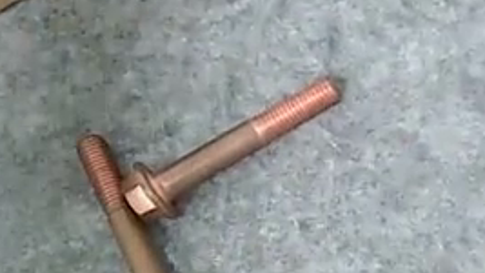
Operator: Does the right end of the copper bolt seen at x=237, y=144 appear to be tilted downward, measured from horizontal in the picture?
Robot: No.
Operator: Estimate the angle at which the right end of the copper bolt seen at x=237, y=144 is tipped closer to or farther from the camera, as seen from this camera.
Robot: Closer by 3 degrees.
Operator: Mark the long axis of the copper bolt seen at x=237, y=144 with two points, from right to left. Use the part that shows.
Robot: x=339, y=84 and x=130, y=207
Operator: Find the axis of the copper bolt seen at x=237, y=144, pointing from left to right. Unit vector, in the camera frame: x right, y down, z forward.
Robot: x=0.85, y=-0.53, z=-0.05
